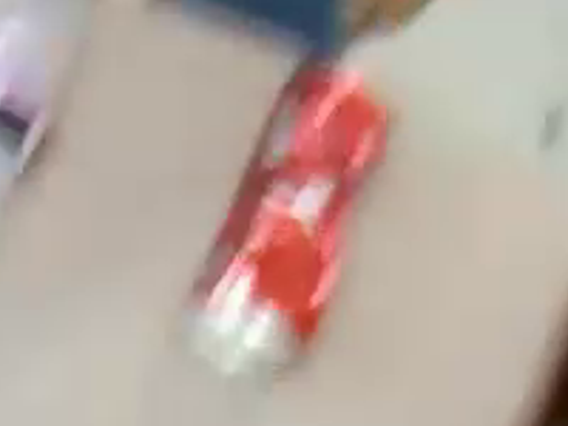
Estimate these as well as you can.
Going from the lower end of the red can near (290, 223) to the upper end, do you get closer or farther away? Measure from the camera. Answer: Farther away
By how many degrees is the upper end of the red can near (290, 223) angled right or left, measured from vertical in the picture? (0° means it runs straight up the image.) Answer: Right by 22°
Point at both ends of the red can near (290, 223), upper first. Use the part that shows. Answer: (350, 73) and (227, 373)
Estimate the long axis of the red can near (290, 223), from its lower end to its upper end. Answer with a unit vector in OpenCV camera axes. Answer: x=0.36, y=-0.86, z=0.35
